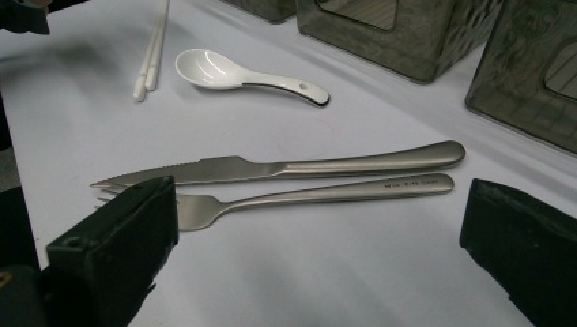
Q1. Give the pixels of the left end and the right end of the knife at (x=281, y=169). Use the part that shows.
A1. (x=91, y=177) and (x=465, y=161)

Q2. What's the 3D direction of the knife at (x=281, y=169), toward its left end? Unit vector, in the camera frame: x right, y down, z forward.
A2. [-0.99, 0.05, 0.13]

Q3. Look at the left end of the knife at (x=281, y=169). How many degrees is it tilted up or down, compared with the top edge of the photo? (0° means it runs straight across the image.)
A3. 3 deg down

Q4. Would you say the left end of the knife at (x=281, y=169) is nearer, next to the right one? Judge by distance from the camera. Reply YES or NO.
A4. NO

